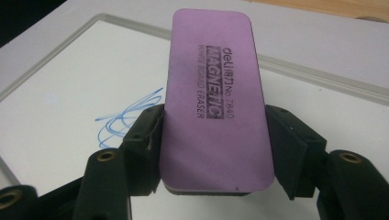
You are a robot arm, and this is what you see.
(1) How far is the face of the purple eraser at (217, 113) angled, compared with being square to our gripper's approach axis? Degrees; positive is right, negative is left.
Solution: 1
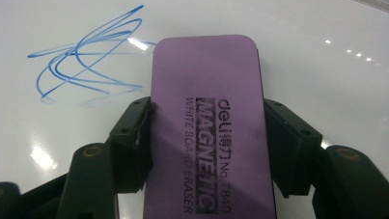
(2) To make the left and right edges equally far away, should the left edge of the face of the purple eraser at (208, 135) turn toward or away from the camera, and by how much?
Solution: 0 deg
